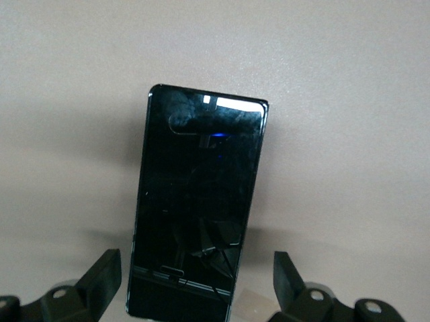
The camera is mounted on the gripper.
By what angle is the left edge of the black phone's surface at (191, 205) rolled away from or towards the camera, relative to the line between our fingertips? 4° away
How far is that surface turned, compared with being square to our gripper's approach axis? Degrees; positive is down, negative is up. 3
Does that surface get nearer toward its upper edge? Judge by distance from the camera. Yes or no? yes
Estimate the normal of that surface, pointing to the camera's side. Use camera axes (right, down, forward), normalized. x=-0.06, y=0.16, z=-0.98
